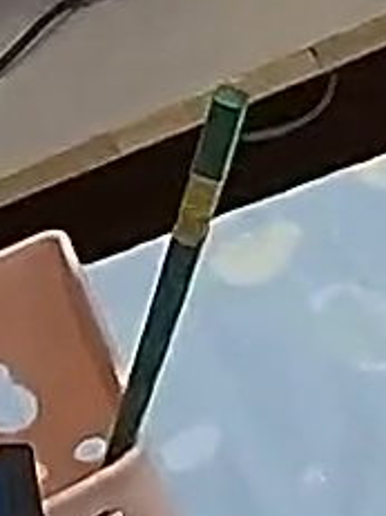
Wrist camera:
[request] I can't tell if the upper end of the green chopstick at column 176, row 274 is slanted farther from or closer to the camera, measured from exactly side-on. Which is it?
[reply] Closer to the camera
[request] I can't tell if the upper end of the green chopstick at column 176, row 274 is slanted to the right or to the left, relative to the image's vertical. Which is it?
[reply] To the right
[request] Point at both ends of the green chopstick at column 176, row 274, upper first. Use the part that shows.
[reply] column 235, row 87 and column 114, row 461
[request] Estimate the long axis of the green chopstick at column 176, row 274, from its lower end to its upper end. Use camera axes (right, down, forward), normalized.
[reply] (0.24, -0.73, -0.64)
